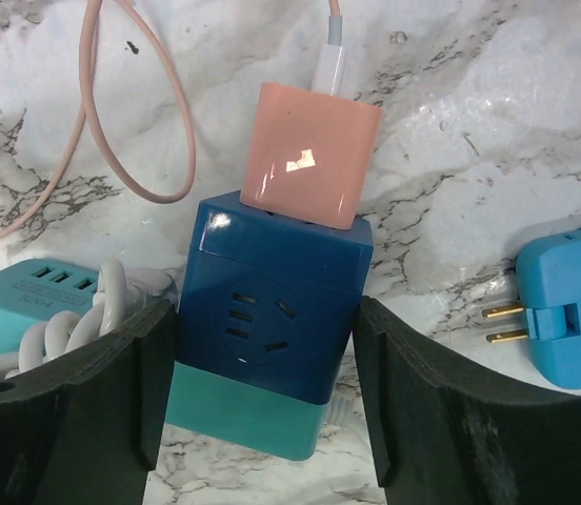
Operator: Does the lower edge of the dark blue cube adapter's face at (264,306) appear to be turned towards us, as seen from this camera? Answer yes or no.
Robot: no
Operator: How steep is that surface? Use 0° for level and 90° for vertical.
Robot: 5°
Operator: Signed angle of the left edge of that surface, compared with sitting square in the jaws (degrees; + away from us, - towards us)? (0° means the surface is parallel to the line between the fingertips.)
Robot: 6
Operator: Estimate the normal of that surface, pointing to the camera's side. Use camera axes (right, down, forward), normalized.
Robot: (-0.08, 0.16, -0.98)
